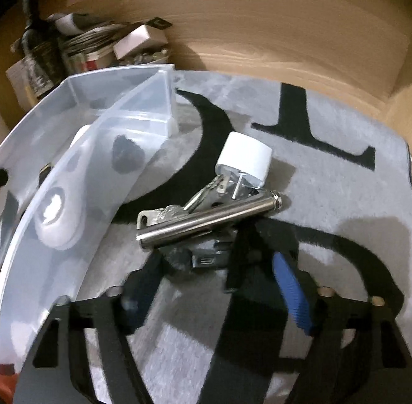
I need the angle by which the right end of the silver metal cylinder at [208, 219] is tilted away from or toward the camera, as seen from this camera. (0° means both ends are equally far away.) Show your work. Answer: Ends: right [280, 197]; left [137, 241]
Axis, left to right (right, down, forward): [0.95, -0.28, 0.13]
Result: 8° away
